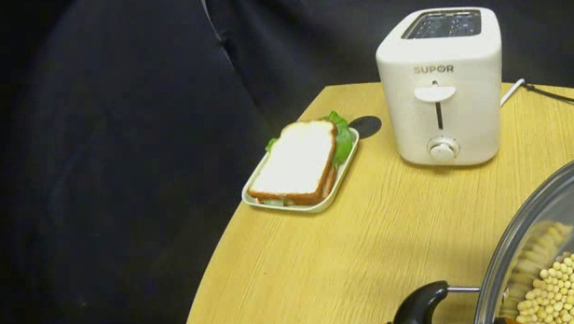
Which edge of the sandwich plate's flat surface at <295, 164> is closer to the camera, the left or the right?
Right.
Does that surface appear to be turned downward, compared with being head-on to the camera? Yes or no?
No.
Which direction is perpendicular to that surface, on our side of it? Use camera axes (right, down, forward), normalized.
(-0.43, -0.62, -0.66)
